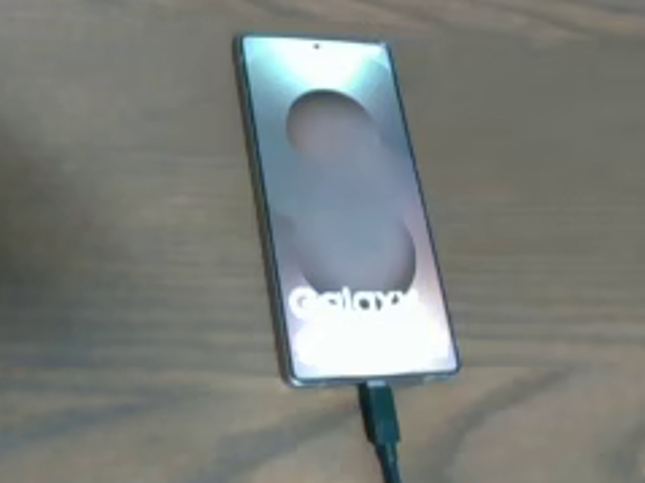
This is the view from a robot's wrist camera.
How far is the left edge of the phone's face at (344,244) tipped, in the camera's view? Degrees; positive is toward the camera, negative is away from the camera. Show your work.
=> Normal (right, down, forward): x=0.46, y=-0.39, z=-0.80
Result: 31
